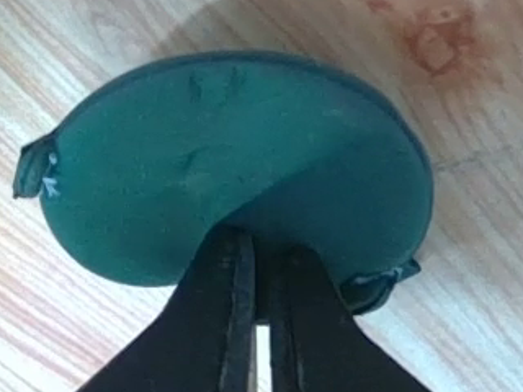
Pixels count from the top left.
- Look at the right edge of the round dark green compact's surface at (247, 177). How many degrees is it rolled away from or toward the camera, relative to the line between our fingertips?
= toward by 6°
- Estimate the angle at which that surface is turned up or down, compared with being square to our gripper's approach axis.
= up by 20°
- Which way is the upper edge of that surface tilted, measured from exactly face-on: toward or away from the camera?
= toward
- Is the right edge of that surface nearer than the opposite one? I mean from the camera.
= yes
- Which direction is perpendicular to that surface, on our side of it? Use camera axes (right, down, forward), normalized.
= [-0.13, 0.56, -0.82]
